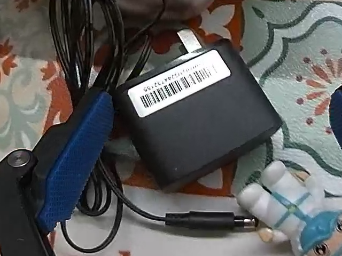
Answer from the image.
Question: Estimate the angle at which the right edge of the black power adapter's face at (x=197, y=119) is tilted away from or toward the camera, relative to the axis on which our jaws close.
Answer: Away by 5°.

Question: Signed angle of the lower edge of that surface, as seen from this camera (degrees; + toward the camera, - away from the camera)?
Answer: 14

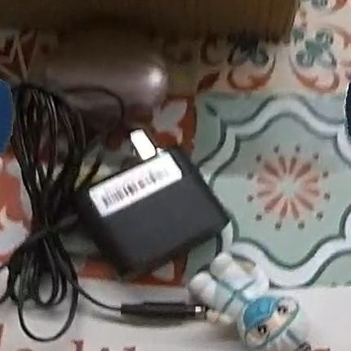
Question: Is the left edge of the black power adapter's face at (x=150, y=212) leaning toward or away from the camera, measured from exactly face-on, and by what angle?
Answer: Toward by 4°.

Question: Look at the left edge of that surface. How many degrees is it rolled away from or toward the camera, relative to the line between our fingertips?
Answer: Toward by 6°.

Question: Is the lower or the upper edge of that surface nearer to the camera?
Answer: Lower.

